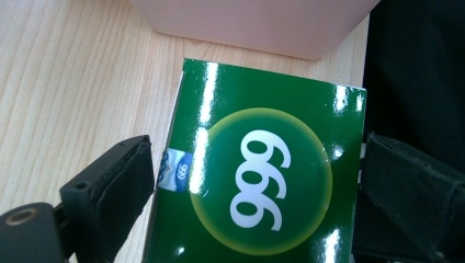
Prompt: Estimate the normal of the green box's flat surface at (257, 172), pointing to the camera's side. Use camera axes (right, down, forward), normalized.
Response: x=0.02, y=-0.13, z=-0.99

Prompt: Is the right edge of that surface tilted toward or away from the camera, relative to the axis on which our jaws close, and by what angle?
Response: 1 degree away

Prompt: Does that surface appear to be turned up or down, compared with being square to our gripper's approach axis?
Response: Up

